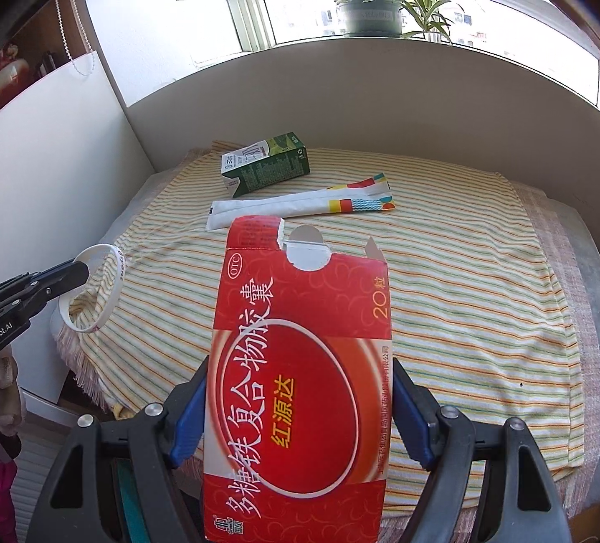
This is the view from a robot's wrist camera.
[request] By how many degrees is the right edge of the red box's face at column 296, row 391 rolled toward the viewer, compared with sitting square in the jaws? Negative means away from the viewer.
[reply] 0
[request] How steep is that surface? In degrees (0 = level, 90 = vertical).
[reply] 18°
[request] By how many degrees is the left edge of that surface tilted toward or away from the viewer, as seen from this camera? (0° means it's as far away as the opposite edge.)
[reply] 1° away
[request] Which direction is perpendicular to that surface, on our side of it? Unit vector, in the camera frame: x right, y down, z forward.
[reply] [0.00, -0.39, -0.92]
